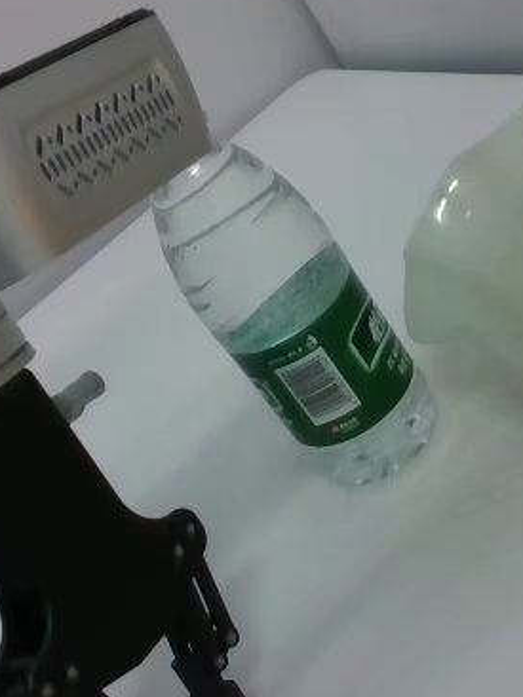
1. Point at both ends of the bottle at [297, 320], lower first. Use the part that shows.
[404, 466] and [186, 168]
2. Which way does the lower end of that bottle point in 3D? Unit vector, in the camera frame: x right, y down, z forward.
x=0.57, y=0.75, z=0.34
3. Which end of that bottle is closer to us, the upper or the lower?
Upper
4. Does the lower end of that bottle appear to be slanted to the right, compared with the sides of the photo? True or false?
True
